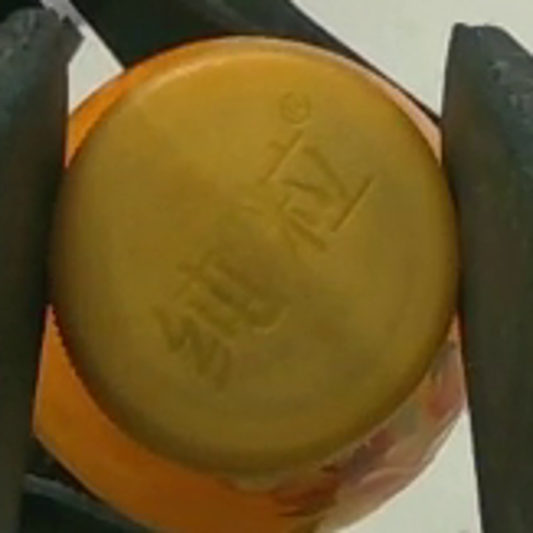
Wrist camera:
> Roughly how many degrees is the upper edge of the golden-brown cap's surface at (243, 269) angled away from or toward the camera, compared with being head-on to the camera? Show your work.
Normal (right, down, forward): [0.03, -0.01, -1.00]
Result: 0 degrees
